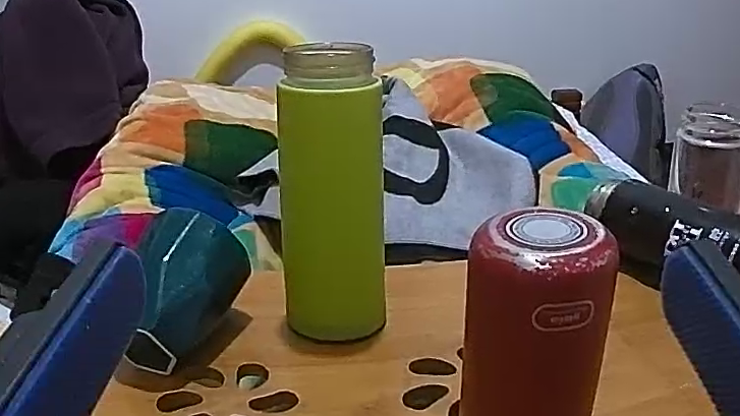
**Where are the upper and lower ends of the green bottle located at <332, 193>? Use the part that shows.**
<331, 44> and <337, 341>

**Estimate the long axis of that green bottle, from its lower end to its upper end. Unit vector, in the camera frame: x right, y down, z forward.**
(0.00, -0.93, -0.37)

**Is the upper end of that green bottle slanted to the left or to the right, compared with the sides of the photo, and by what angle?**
1 degree left

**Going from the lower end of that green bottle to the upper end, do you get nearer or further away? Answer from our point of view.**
nearer

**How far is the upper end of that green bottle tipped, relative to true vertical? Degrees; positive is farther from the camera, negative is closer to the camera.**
1

